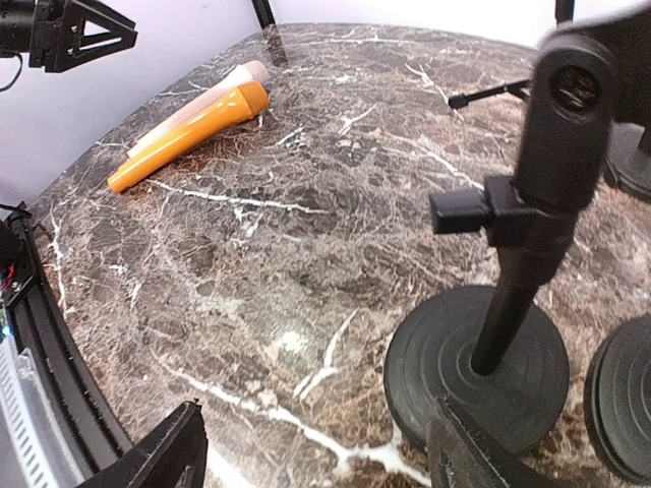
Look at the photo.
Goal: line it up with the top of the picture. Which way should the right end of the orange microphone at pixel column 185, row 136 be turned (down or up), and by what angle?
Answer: Turn it 32 degrees down.
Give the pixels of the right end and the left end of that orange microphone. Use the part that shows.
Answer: column 265, row 90 and column 110, row 187
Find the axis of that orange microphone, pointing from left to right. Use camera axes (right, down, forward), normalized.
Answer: (0.86, -0.50, 0.06)
